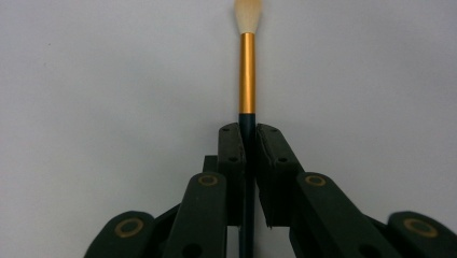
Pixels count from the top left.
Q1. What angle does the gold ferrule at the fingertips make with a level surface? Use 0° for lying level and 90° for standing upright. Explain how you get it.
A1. Ends: upper [247, 33]; lower [247, 113]
Axis, lower to upper (right, down, forward): (0.00, -1.00, -0.03)
Up: (-0.02, 0.01, -1.00)
Result: 1 degree

